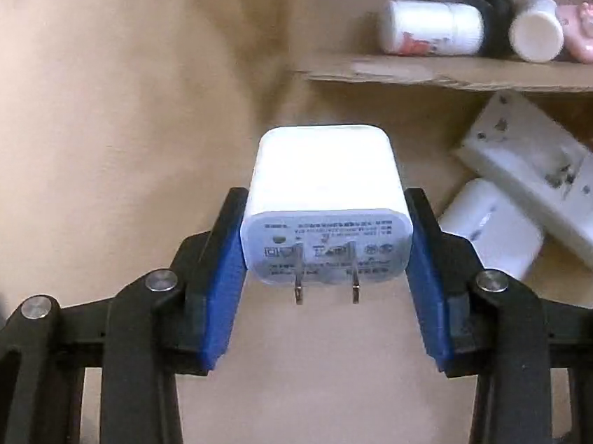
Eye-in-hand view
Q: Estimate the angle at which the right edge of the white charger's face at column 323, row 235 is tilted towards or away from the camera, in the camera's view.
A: 0 degrees
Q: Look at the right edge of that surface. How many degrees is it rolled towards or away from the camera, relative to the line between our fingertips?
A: 1 degree towards the camera
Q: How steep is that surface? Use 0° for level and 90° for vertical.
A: 26 degrees
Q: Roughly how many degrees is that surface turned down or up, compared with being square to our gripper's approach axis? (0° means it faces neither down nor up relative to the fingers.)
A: 3 degrees up
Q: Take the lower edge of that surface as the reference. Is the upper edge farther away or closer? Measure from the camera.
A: Closer
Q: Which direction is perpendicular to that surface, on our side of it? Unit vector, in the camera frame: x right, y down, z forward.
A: [-0.06, 0.50, -0.86]
